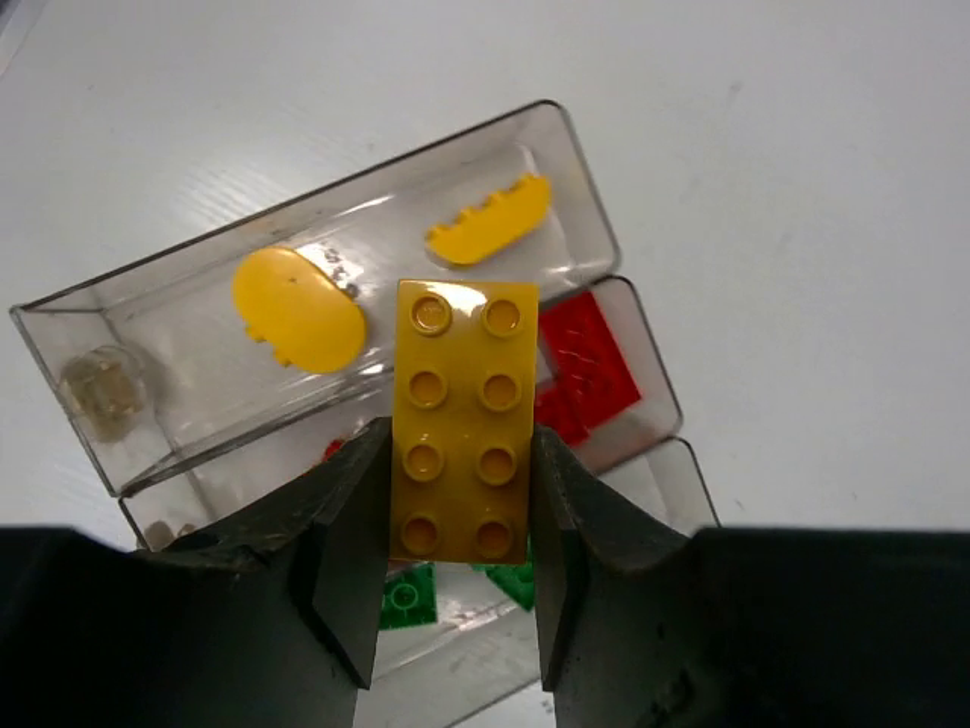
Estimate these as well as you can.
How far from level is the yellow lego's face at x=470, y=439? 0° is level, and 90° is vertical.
12 degrees
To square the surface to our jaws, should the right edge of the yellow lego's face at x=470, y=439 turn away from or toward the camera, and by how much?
Turn it 1 degree toward the camera
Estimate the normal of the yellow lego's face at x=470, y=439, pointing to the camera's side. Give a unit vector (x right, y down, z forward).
(0.02, -0.05, -1.00)
